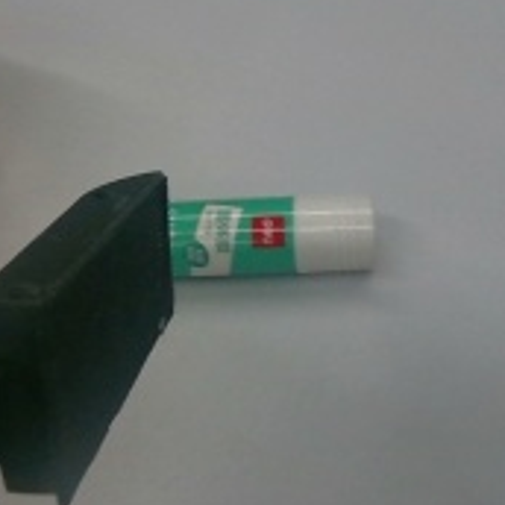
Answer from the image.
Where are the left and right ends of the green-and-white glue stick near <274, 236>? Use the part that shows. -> <171, 240> and <374, 232>
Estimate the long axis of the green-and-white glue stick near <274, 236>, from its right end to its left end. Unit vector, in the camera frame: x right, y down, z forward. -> [-0.99, 0.03, 0.11]
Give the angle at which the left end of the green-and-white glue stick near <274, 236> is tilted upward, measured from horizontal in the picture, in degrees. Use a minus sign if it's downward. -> -2
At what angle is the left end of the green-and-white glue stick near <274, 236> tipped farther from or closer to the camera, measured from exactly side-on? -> 4° farther.
